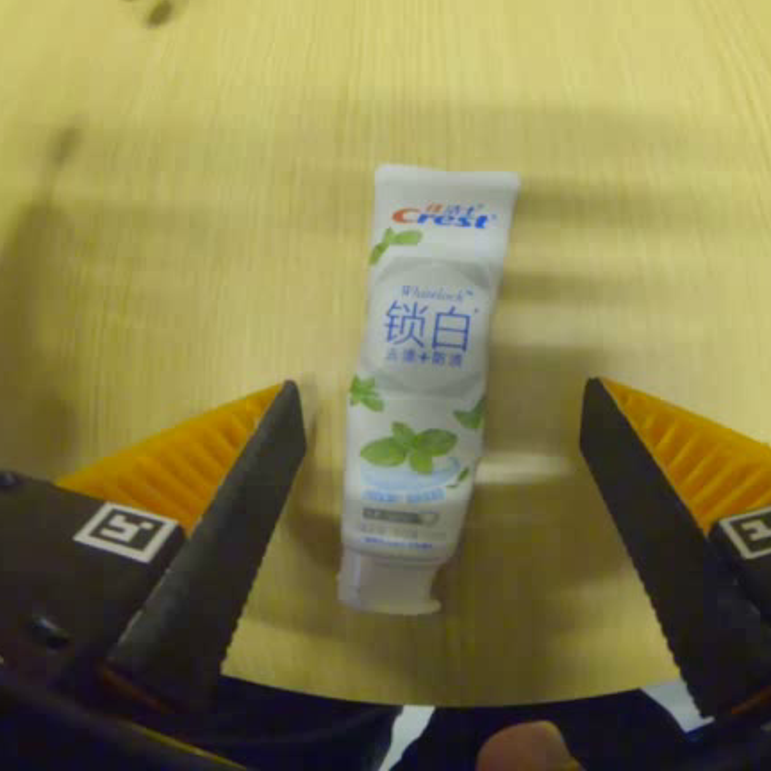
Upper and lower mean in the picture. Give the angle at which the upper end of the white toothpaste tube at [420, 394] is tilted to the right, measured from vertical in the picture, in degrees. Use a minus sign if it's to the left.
9
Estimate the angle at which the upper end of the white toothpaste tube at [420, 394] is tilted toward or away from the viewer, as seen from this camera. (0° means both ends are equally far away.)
away by 7 deg
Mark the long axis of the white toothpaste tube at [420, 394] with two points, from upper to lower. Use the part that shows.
[453, 167] and [386, 613]
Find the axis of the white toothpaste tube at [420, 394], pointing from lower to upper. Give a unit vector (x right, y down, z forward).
x=0.15, y=-0.98, z=0.11
